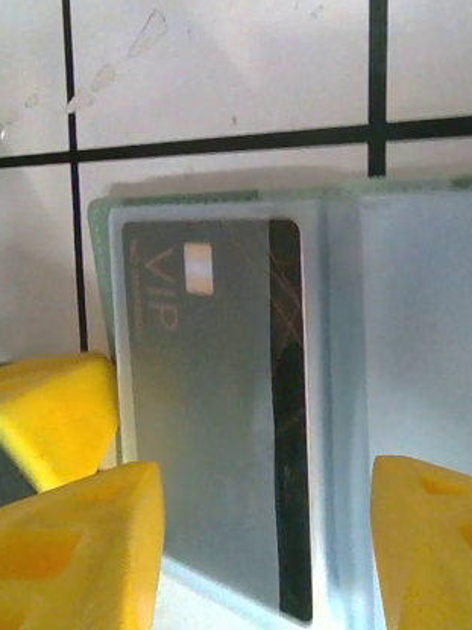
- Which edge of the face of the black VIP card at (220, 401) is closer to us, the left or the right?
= right
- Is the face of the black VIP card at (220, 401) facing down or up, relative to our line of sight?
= down
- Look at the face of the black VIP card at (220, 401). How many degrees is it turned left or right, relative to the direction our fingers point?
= 38 deg left
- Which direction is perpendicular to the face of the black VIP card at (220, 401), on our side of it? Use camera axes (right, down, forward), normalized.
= x=-0.62, y=0.18, z=-0.76
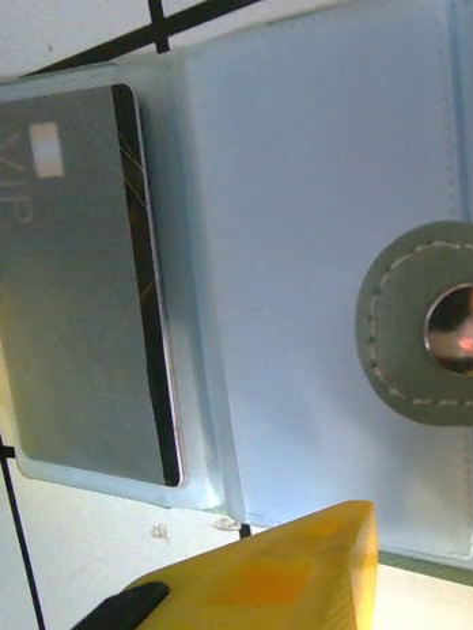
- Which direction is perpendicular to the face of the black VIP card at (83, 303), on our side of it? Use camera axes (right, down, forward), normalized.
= x=-0.67, y=0.15, z=-0.73
